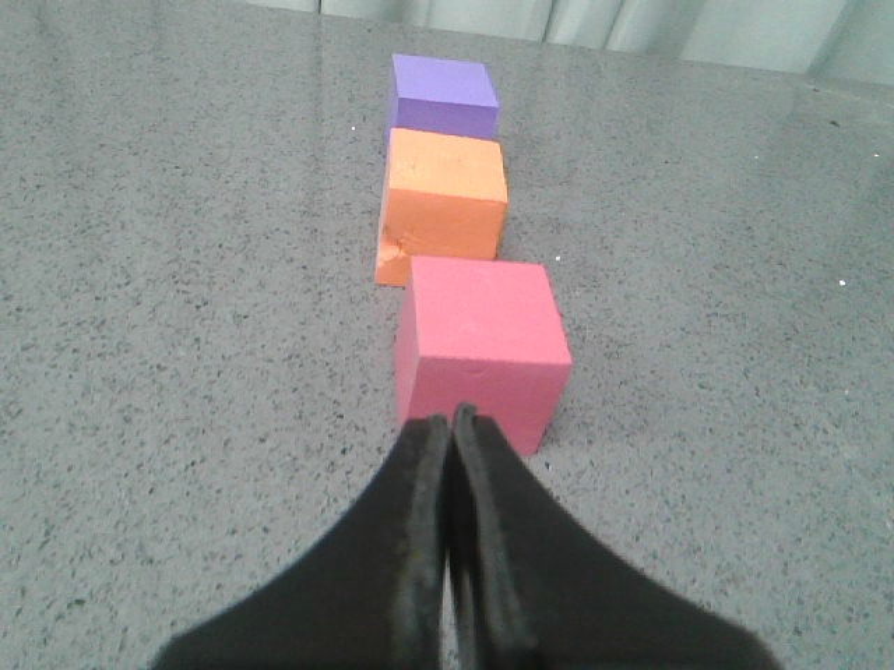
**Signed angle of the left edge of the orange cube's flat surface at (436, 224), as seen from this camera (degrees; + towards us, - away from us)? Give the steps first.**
Normal (right, down, forward): (-0.02, 0.70, -0.71)
Result: -2

